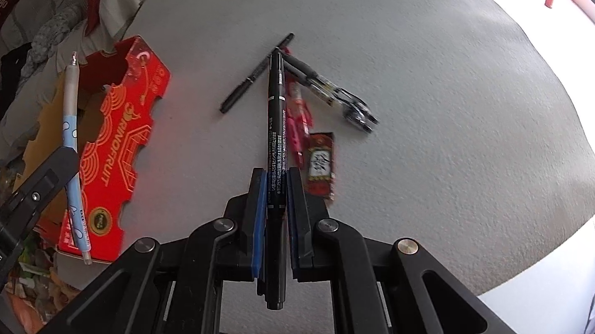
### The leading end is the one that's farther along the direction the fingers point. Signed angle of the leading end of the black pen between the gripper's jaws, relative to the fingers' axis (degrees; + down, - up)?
-46

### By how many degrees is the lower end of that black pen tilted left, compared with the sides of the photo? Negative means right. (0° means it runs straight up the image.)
1

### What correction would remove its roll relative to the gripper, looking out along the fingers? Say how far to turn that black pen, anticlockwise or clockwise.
turn it 1 degree anticlockwise

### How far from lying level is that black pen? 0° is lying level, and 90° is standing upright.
4 degrees

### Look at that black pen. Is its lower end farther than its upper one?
no

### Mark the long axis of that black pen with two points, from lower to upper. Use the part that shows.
x=274, y=309 and x=278, y=48

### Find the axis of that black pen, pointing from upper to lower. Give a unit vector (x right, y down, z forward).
(0.02, 0.96, -0.29)

